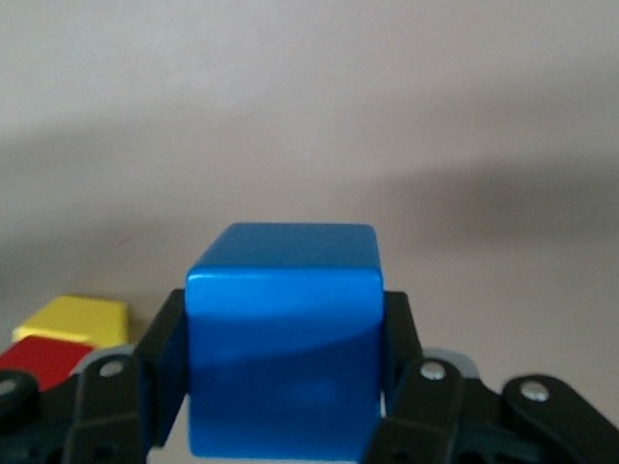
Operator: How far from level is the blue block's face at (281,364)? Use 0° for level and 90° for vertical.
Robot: 7 deg
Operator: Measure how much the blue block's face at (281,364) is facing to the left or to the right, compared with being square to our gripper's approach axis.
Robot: Left by 4 deg
